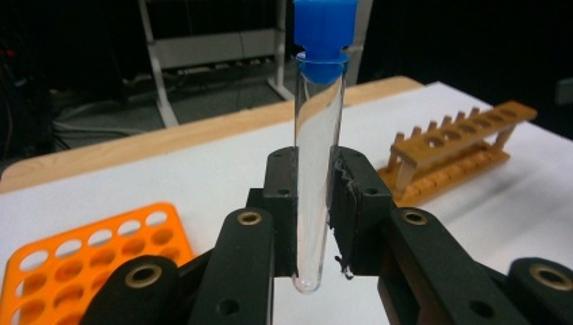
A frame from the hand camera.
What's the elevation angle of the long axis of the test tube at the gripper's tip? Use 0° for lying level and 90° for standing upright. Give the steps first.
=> Ends: lower (307,293); upper (320,53)
Axis, upper to lower (right, down, forward): (-0.01, 0.90, 0.43)
Up: (0.05, -0.78, -0.62)
Result: 77 deg.
